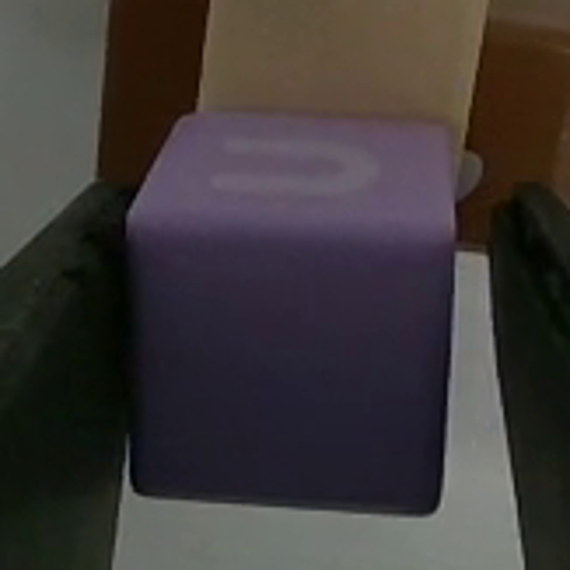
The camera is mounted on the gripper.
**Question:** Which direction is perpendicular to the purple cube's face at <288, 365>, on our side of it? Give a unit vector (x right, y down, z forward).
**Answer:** [-0.12, 0.39, -0.91]

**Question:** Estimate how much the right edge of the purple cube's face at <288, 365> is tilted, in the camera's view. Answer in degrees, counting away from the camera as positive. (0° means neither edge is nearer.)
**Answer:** -7

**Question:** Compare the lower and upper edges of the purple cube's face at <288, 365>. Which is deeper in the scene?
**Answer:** Lower.

